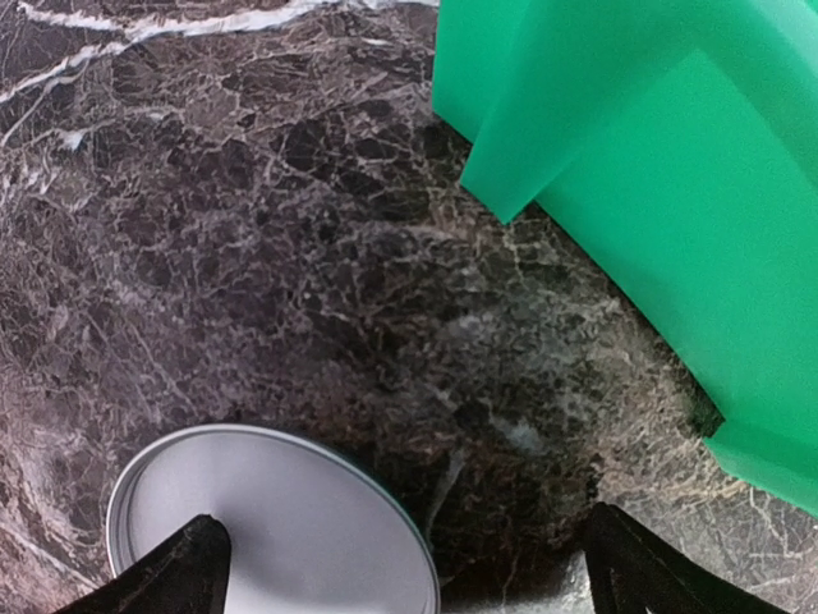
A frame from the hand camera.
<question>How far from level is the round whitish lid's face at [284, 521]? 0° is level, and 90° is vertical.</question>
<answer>2 degrees.</answer>
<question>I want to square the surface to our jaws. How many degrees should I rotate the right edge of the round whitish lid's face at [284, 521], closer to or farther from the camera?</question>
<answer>Turn it 1 degree farther from the camera.</answer>
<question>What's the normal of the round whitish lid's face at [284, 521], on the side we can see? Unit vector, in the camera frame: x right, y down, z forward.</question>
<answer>[-0.02, -0.04, -1.00]</answer>
